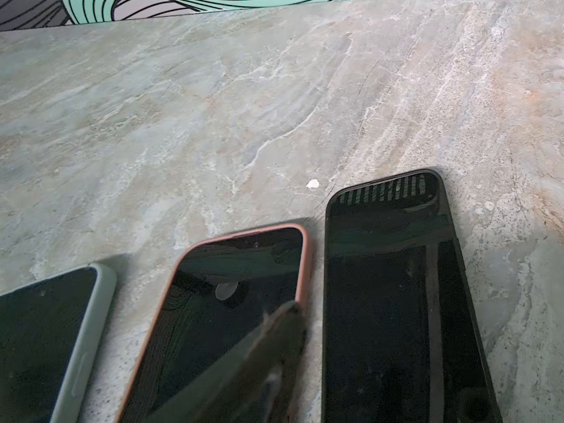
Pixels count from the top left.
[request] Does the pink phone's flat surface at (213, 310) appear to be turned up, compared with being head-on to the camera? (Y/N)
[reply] Y
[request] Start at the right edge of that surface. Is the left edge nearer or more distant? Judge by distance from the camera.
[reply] more distant
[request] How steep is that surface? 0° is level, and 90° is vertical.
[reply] 1 deg
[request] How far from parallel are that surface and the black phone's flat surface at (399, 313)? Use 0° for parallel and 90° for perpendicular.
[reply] 0 deg
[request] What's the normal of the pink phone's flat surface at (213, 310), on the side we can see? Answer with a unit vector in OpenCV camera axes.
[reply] (-0.45, -0.50, -0.74)
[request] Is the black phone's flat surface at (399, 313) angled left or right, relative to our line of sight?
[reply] left
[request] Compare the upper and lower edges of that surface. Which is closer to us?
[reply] lower
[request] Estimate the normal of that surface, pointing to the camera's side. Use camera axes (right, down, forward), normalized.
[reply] (-0.45, -0.50, -0.74)
